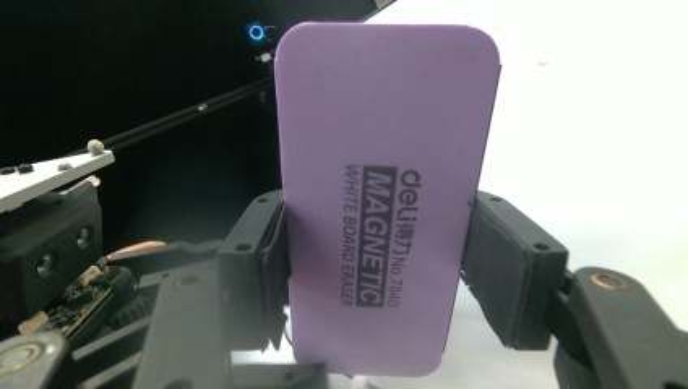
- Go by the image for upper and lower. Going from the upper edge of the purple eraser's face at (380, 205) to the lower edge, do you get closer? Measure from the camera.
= no
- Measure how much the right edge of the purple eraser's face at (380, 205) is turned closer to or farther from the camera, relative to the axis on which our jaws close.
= closer by 2°
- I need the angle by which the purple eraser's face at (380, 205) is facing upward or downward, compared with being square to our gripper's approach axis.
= up by 1°
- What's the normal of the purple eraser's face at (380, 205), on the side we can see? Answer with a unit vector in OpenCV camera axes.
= [-0.03, 0.29, -0.96]
